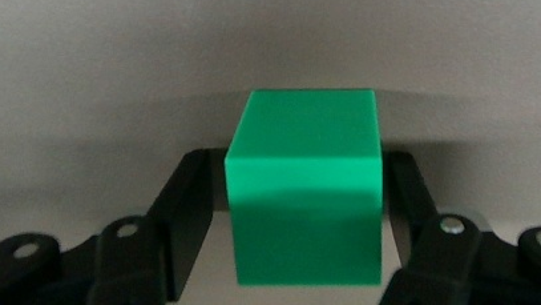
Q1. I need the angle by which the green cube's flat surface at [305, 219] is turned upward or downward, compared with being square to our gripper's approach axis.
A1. Downward by 5 degrees.

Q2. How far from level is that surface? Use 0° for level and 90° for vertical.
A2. 4 degrees.

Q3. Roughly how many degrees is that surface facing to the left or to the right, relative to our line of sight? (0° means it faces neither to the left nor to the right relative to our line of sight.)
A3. To the left by 6 degrees.

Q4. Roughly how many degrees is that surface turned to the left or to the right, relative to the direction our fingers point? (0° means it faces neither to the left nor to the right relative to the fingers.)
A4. To the left by 3 degrees.

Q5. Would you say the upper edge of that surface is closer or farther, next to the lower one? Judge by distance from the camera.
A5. Closer.

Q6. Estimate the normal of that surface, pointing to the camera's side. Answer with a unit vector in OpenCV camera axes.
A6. (-0.15, 0.48, -0.86)

